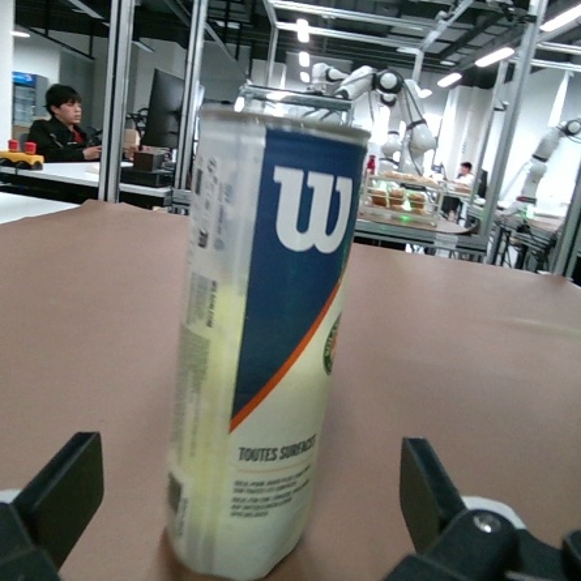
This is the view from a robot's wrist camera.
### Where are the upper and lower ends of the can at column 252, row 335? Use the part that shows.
column 272, row 115 and column 230, row 579

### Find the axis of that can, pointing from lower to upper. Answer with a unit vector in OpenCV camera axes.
x=0.10, y=-0.97, z=-0.23

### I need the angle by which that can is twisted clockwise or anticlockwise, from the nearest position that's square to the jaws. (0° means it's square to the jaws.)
Clockwise by 7 degrees.

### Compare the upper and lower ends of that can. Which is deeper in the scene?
Lower.

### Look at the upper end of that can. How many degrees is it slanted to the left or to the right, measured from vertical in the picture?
Right by 5 degrees.

